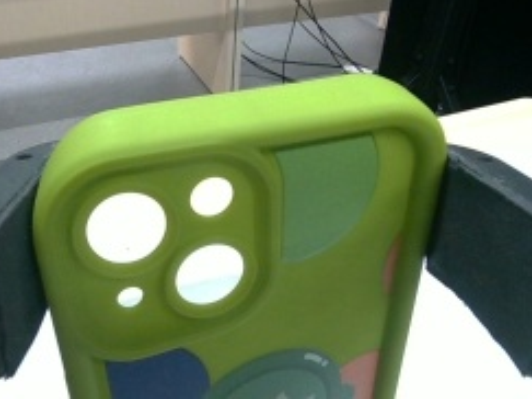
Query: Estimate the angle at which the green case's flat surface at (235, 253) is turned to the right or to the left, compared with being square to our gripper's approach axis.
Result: 12° right.
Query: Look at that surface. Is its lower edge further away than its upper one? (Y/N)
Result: Y
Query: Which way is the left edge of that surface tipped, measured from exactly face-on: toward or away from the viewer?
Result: Toward.
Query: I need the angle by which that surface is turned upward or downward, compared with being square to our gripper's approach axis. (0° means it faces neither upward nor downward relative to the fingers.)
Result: 2° down.
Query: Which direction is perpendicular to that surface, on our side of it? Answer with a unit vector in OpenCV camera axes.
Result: x=0.31, y=0.46, z=-0.83
